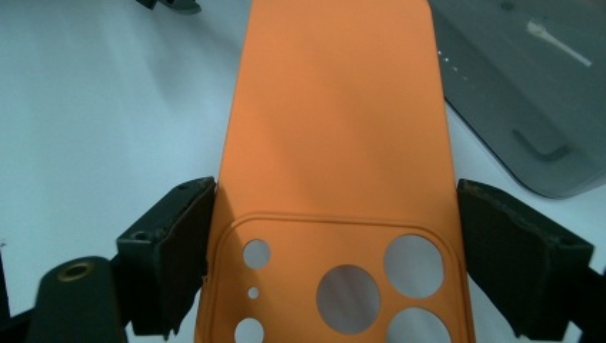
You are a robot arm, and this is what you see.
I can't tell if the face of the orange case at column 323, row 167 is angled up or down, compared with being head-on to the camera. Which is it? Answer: up
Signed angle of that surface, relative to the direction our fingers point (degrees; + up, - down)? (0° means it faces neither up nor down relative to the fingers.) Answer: 40
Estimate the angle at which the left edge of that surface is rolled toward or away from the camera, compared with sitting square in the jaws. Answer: away by 1 degree
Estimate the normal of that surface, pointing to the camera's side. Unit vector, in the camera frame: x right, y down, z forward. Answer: (0.00, -0.37, -0.93)
